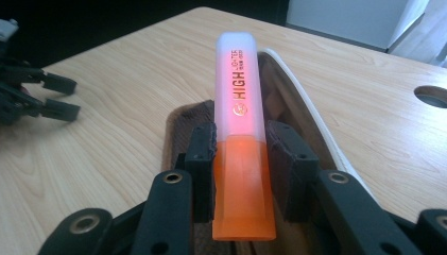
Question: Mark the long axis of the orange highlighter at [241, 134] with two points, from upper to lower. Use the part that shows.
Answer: [238, 31] and [244, 240]

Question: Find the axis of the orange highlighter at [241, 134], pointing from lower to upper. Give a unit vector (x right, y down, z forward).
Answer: (0.00, -0.91, 0.41)

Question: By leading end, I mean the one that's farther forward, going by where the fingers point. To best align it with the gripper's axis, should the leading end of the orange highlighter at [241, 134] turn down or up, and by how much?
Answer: turn it 48 degrees down

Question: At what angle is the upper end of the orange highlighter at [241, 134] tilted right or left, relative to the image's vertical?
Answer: 2 degrees left

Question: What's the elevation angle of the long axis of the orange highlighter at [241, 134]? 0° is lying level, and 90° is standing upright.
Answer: 22 degrees

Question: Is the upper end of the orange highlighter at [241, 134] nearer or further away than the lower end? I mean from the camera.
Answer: further away

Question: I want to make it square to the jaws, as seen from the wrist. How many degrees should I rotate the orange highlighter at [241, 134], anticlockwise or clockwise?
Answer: 0 degrees

